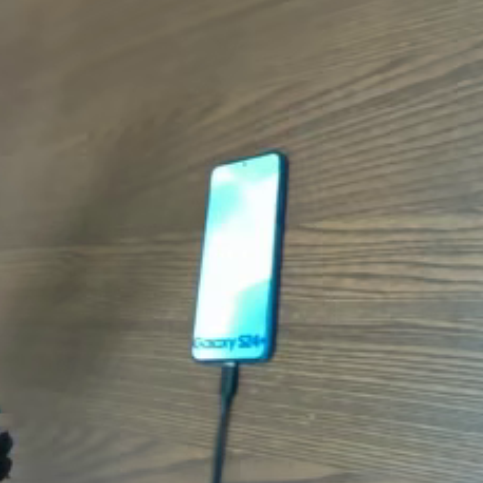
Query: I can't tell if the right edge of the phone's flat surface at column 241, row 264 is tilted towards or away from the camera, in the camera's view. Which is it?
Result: Towards the camera
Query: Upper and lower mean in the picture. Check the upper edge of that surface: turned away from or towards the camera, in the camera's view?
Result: Away from the camera
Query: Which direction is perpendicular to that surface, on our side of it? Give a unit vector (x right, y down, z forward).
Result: (-0.67, -0.25, -0.70)
